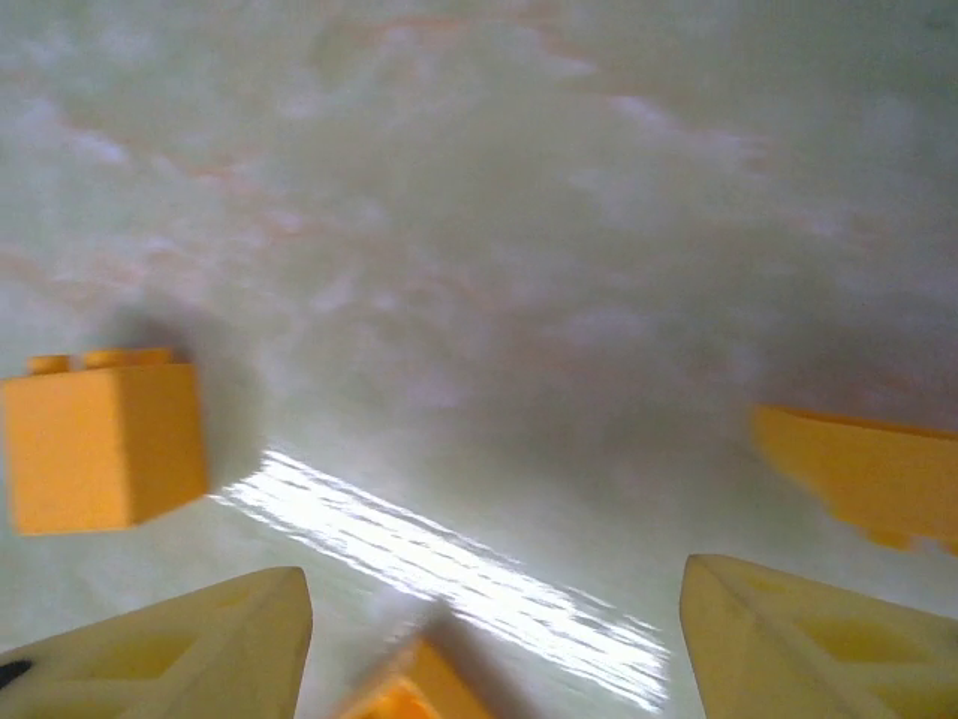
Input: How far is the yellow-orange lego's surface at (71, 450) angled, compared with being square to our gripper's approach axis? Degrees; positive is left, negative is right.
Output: 6
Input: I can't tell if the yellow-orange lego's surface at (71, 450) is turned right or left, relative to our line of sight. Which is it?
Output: left
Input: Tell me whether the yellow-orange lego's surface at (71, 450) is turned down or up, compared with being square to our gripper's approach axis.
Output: up
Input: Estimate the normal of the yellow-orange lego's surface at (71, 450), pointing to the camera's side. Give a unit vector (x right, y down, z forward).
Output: x=-0.12, y=0.03, z=-0.99
